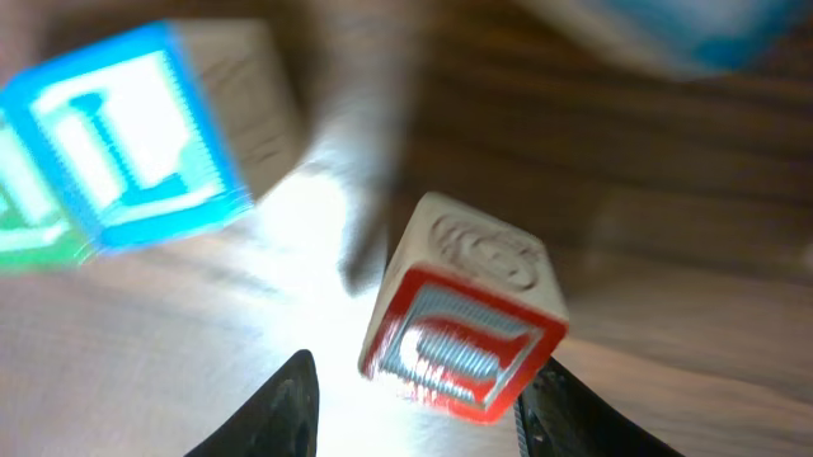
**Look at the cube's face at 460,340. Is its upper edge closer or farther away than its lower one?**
closer

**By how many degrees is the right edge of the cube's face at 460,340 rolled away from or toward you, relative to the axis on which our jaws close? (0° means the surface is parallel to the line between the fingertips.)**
7 degrees toward

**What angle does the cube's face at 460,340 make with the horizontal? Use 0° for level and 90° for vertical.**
11 degrees

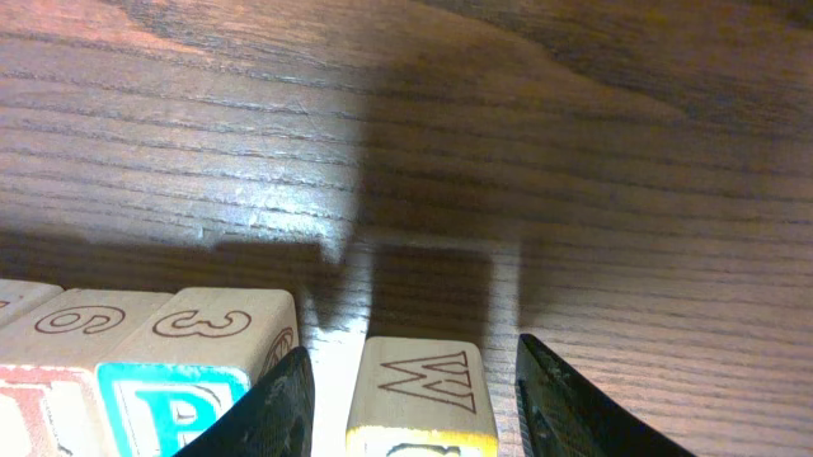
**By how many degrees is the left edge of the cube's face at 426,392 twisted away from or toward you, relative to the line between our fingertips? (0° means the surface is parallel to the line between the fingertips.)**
1 degree toward

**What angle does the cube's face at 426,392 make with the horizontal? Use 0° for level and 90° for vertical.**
88 degrees

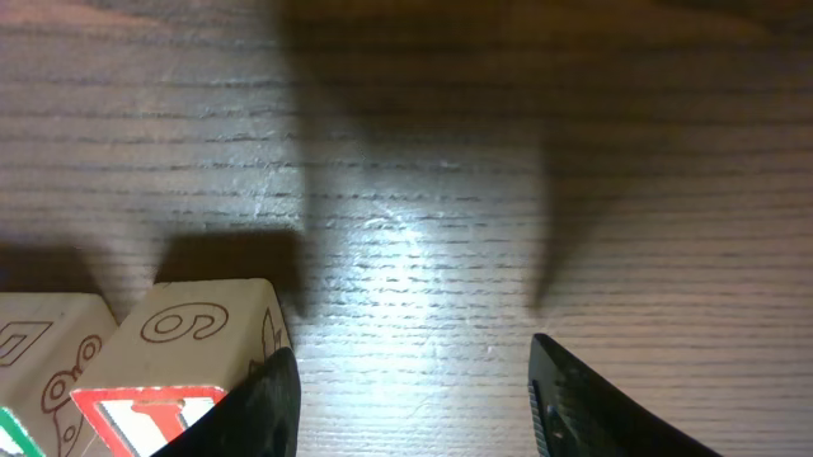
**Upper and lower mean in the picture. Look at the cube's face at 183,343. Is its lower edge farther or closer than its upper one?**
closer

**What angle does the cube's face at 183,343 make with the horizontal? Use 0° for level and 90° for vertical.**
88 degrees

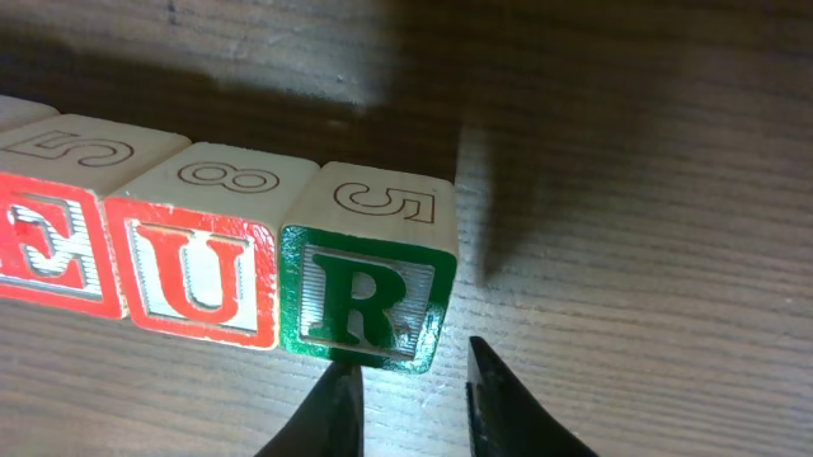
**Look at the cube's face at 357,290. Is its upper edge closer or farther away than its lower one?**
closer

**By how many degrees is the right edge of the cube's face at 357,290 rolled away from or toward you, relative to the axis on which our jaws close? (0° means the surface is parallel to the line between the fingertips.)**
3 degrees toward

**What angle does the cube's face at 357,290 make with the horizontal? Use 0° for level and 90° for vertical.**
2 degrees

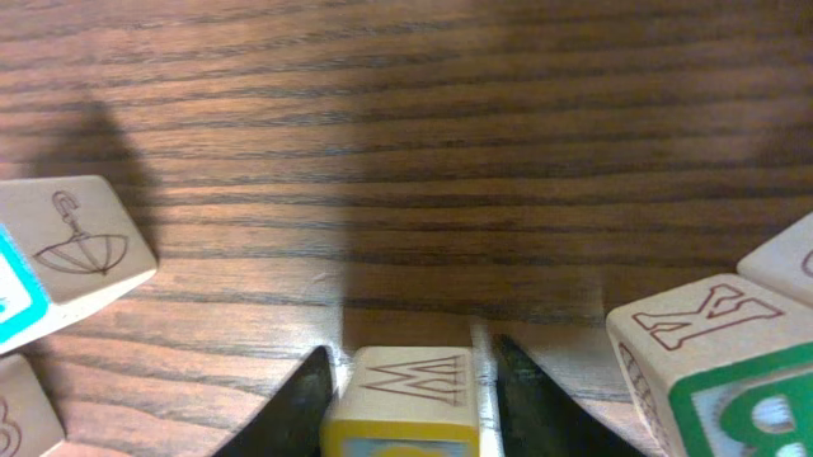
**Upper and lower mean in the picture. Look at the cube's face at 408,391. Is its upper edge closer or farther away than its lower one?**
farther away

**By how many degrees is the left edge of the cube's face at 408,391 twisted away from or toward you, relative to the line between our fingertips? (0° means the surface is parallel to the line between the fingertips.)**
1 degree away

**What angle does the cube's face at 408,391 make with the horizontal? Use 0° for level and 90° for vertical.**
88 degrees

